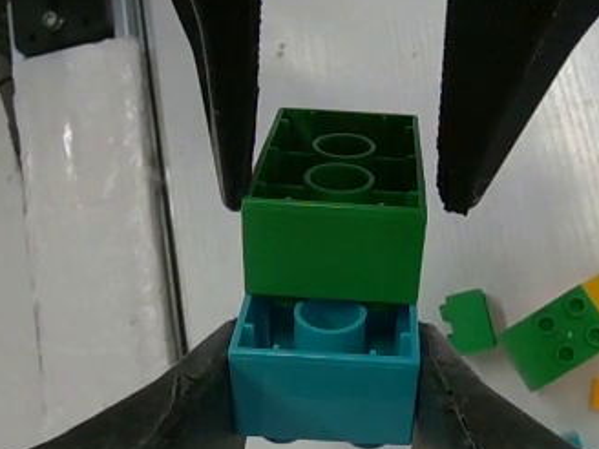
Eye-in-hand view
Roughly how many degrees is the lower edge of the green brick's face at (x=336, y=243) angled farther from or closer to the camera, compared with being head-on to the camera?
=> 28° farther.
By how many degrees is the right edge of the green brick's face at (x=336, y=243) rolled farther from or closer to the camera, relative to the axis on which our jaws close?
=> 2° closer.
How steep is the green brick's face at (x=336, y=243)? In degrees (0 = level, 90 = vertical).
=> 37°.
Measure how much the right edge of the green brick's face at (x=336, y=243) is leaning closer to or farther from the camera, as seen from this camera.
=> 4° closer.
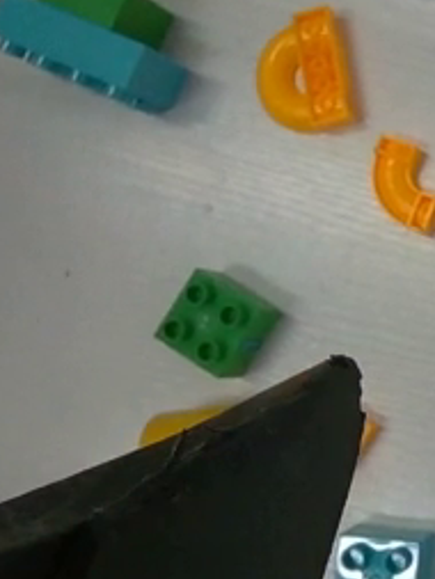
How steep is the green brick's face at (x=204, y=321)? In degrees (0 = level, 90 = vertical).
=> 2°.
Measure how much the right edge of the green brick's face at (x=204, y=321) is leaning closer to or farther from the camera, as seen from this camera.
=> 26° closer.
